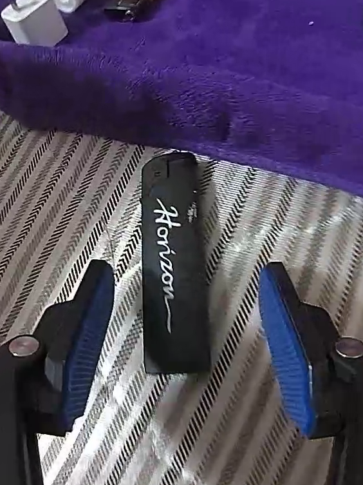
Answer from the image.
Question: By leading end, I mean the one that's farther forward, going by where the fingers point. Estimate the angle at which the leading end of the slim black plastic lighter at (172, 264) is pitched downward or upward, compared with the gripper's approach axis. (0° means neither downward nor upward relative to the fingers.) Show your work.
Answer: Ends: upper (173, 151); lower (171, 376)
Axis, lower to upper (right, down, forward): x=0.00, y=-0.94, z=0.35
Fingers: x=0.01, y=-0.43, z=0.90
Result: upward by 44°

